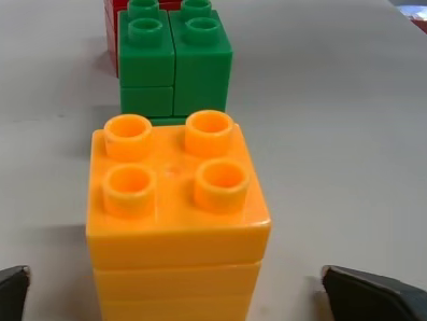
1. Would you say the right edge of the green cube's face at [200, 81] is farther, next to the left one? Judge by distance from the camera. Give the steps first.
Normal (right, down, forward): [0.14, 0.60, -0.78]
Result: yes
